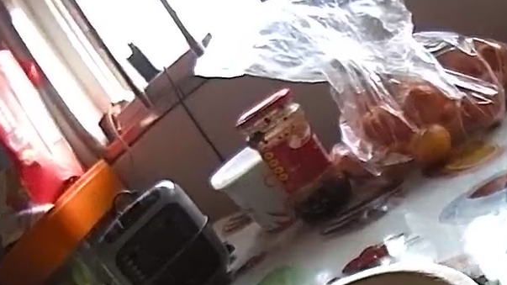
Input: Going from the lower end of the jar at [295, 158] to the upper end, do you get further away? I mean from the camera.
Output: no
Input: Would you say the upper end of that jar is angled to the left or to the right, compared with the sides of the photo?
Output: left
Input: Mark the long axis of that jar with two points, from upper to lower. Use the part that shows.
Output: [259, 102] and [332, 215]
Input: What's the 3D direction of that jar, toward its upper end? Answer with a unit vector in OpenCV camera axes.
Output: x=-0.56, y=-0.82, z=-0.14
